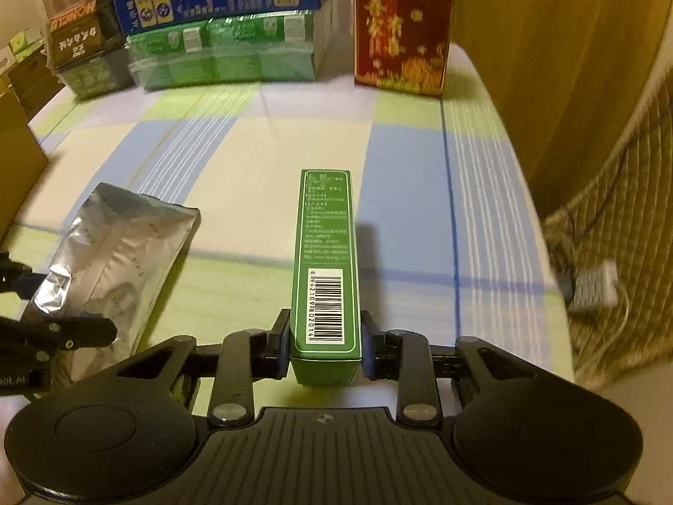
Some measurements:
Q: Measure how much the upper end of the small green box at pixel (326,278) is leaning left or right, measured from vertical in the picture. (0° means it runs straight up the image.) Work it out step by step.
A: Ends: upper (328,170); lower (324,386)
Result: right by 1 degree
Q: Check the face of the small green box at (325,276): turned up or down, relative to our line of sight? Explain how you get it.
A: Normal (right, down, forward): x=0.01, y=-0.57, z=-0.82
Result: up
